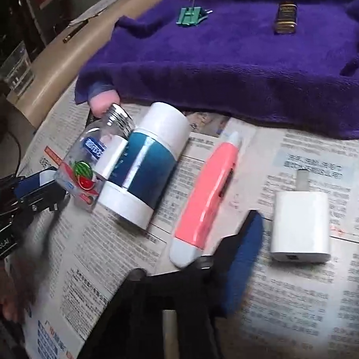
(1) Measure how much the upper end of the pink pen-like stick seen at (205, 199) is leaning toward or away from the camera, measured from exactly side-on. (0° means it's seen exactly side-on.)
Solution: away from the camera by 14°
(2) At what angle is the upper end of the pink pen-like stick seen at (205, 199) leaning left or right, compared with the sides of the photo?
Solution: right by 23°
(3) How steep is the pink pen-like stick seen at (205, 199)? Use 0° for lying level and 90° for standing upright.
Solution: 0°
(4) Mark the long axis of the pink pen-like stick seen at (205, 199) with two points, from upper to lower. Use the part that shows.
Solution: (236, 132) and (179, 268)
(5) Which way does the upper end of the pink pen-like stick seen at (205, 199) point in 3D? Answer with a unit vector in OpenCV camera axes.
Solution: [0.45, -0.86, 0.25]
